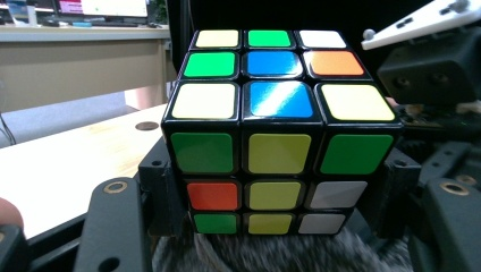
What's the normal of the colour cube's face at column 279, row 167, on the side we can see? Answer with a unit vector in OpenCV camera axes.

(-0.04, 0.66, -0.75)

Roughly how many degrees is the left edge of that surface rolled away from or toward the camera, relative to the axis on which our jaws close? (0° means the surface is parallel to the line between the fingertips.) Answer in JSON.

{"direction": "away", "degrees": 2}

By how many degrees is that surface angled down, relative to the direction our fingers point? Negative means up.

24

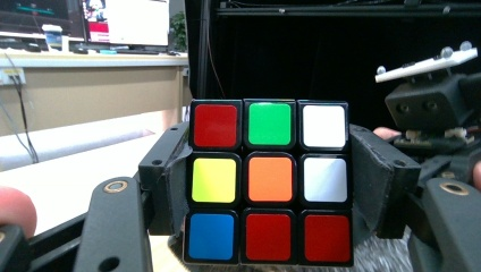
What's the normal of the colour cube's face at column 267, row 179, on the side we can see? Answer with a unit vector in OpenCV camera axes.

(-0.06, -0.09, -0.99)

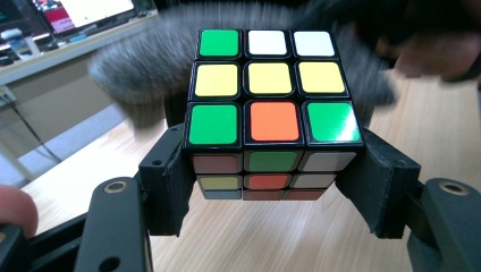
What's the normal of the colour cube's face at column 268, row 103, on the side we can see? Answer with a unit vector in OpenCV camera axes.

(-0.01, -0.44, -0.90)

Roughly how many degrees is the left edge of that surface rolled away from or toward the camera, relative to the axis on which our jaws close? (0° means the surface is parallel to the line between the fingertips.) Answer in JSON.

{"direction": "away", "degrees": 1}

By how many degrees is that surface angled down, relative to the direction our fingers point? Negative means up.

-43

